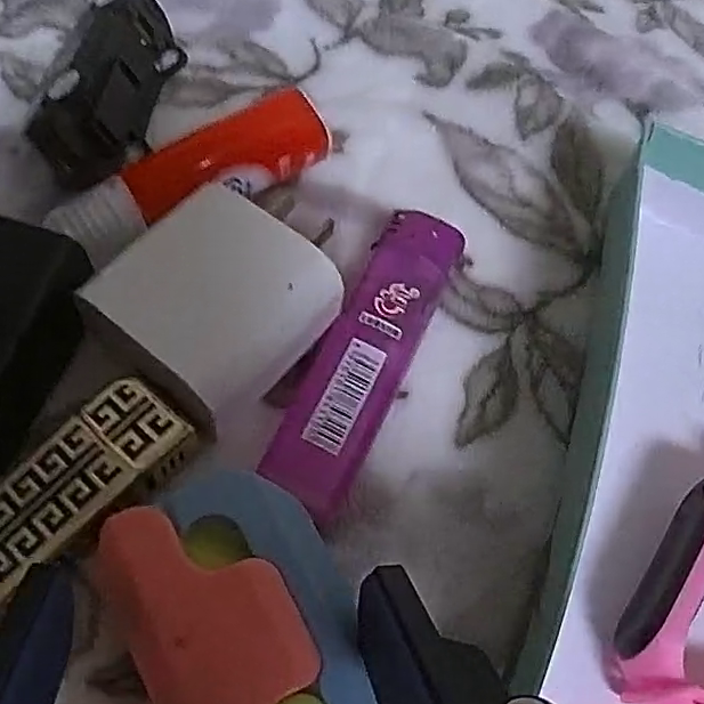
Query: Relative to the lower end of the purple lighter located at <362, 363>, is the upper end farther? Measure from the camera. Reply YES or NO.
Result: YES
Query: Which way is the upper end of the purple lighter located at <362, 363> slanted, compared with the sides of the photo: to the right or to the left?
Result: Right
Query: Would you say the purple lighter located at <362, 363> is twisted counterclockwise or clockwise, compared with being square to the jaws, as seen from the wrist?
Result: CW
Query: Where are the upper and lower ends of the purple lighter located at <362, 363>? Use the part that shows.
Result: <432, 215> and <288, 509>
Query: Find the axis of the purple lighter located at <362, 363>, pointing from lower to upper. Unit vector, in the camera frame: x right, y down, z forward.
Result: x=0.40, y=-0.79, z=0.46
